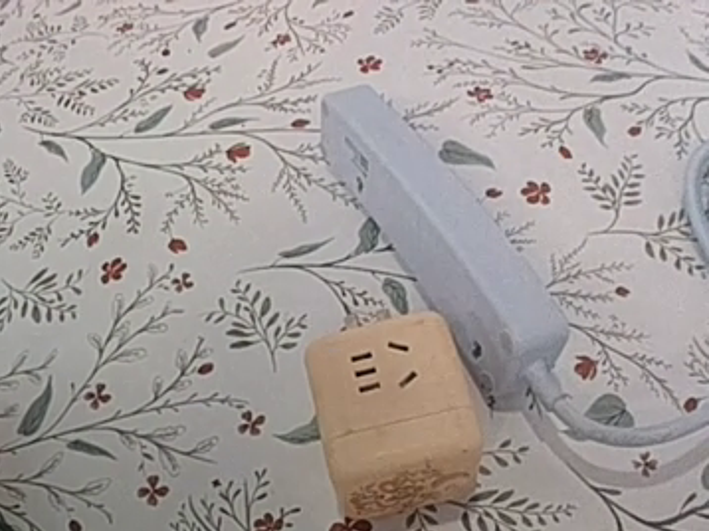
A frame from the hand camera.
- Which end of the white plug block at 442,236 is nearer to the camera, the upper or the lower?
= lower
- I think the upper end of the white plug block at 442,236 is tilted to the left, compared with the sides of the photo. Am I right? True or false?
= true
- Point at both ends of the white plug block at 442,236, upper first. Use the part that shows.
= 325,96 and 544,388
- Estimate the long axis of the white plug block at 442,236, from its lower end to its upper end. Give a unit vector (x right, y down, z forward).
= x=-0.44, y=-0.69, z=0.58
